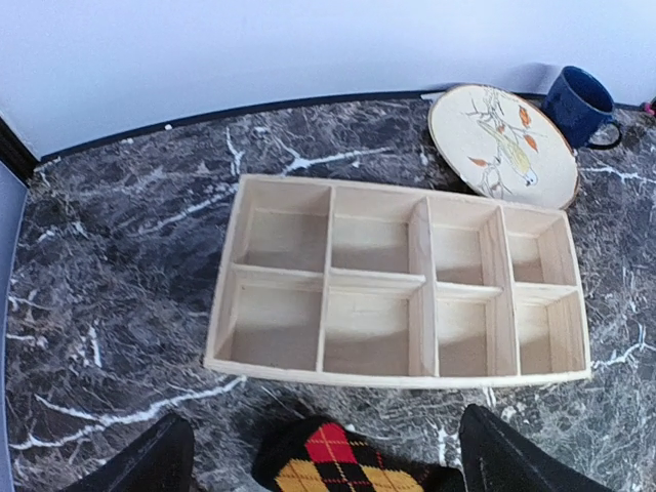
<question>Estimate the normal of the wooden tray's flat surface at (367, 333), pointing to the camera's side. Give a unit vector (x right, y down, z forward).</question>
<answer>x=0.04, y=-0.41, z=-0.91</answer>
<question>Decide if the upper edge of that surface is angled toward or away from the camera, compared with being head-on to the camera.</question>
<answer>Away.</answer>
